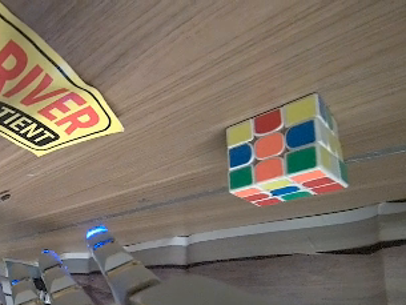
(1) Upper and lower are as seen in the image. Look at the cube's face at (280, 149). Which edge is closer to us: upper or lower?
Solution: lower
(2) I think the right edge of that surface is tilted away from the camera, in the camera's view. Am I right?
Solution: nope
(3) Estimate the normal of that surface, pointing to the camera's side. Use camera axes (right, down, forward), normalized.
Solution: [-0.45, -0.32, -0.83]
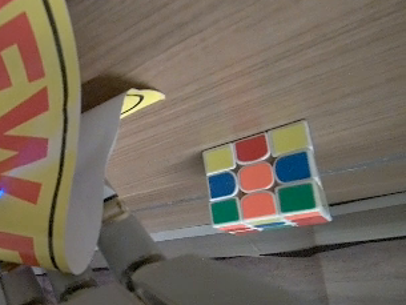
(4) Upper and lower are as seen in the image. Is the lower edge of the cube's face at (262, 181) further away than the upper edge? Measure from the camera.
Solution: nope
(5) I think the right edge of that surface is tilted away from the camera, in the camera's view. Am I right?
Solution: nope
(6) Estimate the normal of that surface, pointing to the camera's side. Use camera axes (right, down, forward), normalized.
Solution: [-0.28, -0.27, -0.92]
